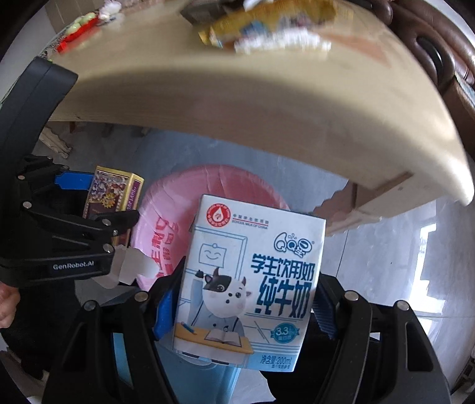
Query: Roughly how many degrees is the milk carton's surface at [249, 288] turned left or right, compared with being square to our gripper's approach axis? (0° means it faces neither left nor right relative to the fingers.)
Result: Right by 3°
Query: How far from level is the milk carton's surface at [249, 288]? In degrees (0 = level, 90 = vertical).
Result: 2°
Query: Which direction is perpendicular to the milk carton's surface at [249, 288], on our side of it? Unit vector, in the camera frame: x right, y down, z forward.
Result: x=0.00, y=-0.29, z=-0.96
